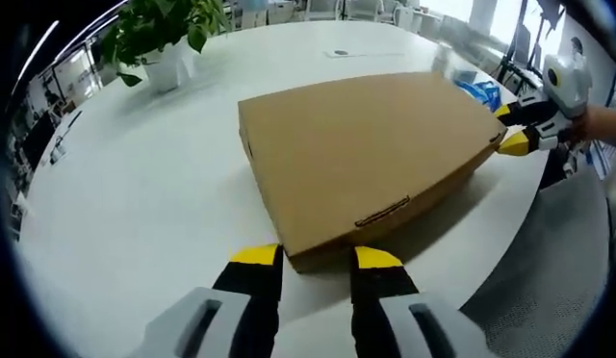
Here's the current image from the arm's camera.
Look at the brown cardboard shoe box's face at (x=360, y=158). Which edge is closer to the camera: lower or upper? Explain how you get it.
Normal (right, down, forward): (-0.02, -0.58, -0.81)
Result: lower
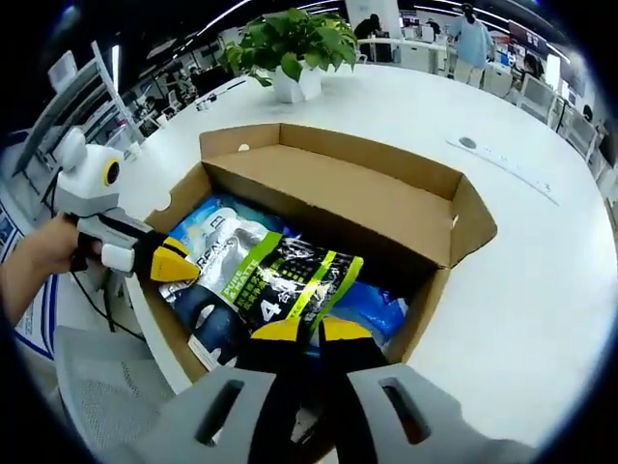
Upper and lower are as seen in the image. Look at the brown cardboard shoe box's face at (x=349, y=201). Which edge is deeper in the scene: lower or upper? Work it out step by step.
Normal (right, down, forward): (0.10, -0.82, -0.56)
Result: upper
